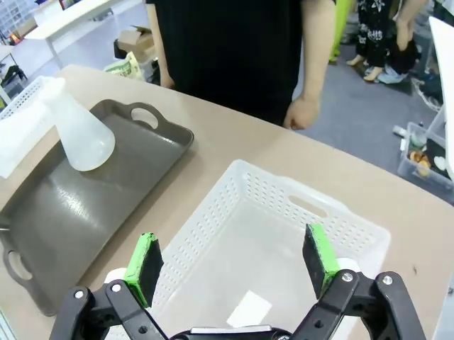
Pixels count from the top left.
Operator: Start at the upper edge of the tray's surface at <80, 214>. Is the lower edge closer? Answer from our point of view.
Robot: Yep.
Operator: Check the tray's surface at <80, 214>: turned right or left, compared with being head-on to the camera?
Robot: Left.
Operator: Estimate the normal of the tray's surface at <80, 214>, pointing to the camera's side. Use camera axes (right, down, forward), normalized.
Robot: x=-0.10, y=-0.57, z=-0.82
